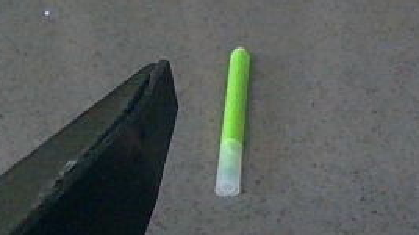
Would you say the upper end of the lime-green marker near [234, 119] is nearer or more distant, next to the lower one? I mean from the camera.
more distant

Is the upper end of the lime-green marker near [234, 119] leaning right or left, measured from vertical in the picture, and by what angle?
6 deg right

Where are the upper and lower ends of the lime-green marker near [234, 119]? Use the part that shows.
[241, 47] and [226, 195]

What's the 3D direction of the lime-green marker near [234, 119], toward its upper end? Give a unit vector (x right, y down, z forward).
x=0.09, y=-0.72, z=0.68

